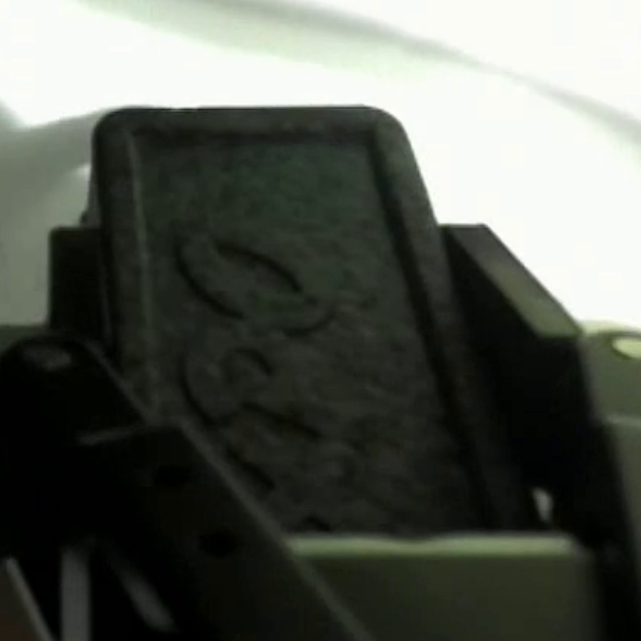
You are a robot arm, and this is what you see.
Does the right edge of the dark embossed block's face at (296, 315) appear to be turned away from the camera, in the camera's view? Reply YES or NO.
YES
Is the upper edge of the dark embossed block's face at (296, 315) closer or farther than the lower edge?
Farther.
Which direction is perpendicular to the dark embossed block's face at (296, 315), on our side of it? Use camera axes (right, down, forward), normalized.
(0.21, -0.57, -0.80)
